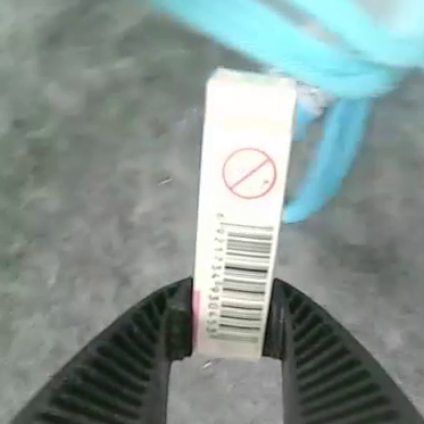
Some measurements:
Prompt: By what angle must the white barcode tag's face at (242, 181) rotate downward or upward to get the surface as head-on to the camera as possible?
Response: Turn it upward by 26 degrees

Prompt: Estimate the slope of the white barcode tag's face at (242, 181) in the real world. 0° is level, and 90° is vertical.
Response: 26 degrees

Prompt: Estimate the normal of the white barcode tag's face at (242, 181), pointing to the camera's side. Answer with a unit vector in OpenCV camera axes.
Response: (-0.08, 0.50, -0.86)

